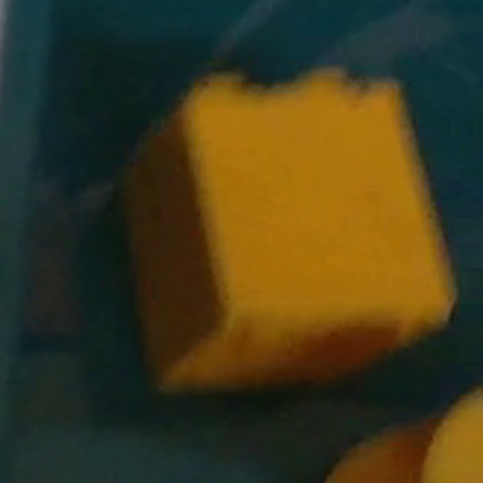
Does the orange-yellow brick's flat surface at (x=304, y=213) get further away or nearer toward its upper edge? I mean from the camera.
Further away
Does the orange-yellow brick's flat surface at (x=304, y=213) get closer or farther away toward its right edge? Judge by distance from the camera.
Farther away
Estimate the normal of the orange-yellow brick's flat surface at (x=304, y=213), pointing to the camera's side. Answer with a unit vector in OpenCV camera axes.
[0.37, -0.41, -0.84]
